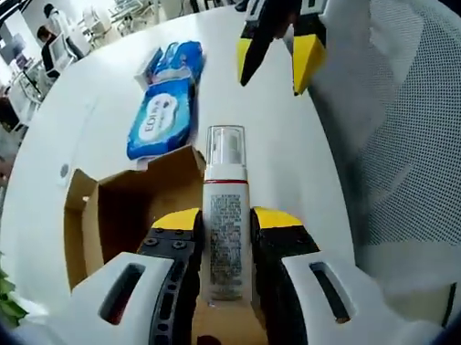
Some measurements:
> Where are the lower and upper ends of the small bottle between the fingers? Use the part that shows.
228,304 and 225,126
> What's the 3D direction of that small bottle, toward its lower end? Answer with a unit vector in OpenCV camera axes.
x=0.02, y=0.91, z=-0.41
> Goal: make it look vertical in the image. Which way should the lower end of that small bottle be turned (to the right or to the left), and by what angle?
Turn it 1 degree to the left.
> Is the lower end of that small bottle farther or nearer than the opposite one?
Nearer.
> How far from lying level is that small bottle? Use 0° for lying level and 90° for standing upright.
1 degree.
